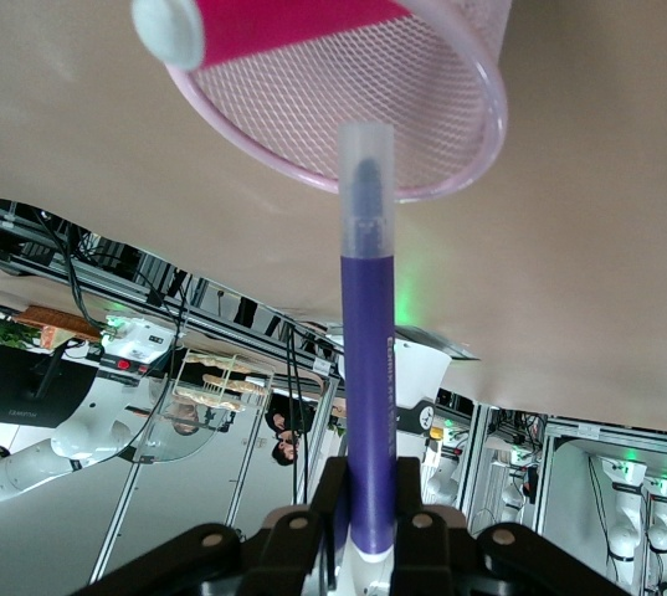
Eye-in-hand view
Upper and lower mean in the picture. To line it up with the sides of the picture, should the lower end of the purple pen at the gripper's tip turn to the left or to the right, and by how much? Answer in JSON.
{"turn": "left", "degrees": 1}
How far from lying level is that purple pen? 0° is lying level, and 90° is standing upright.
62 degrees
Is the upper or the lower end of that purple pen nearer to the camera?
upper
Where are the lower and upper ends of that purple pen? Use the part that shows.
(374,560) and (365,123)
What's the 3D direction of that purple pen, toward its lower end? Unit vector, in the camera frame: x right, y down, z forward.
(0.03, 0.99, 0.15)
